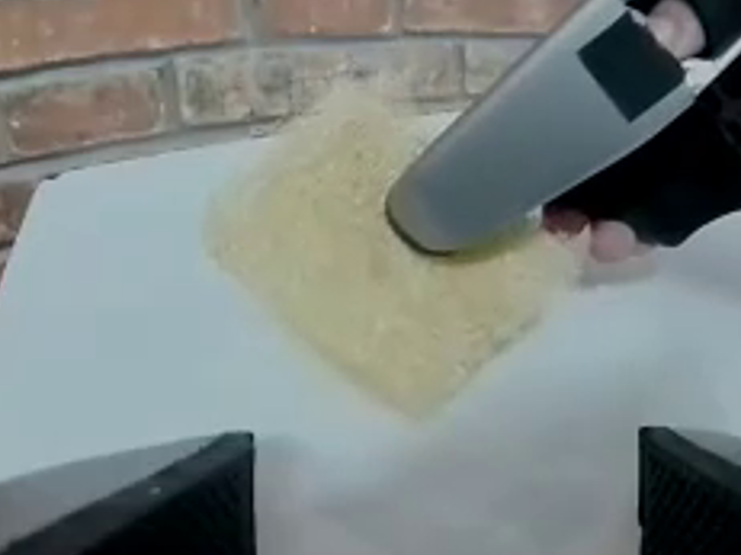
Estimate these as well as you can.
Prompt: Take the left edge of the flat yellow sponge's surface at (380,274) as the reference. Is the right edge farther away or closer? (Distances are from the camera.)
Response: farther away

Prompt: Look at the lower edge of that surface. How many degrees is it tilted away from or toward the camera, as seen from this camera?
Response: 5° toward the camera

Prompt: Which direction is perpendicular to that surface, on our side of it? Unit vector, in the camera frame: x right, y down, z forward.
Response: x=0.12, y=-0.07, z=-0.99

